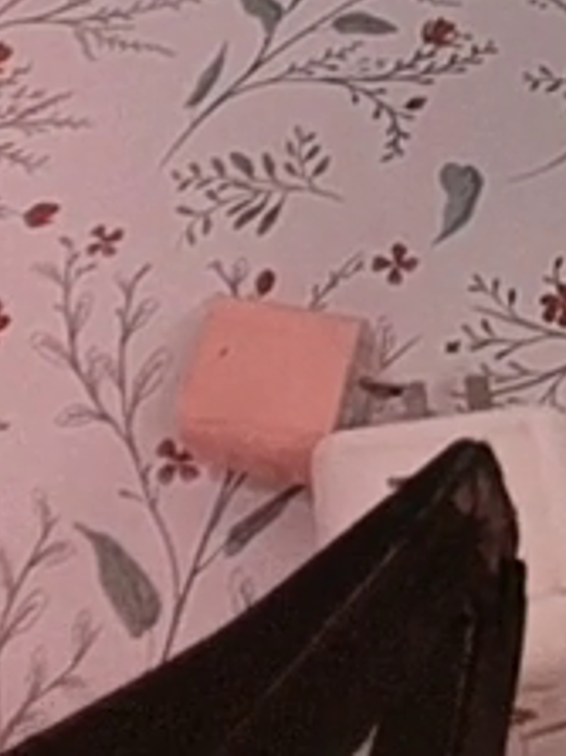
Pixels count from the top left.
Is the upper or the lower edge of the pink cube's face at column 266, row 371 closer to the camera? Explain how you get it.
Normal (right, down, forward): x=-0.27, y=-0.44, z=-0.86
Result: lower

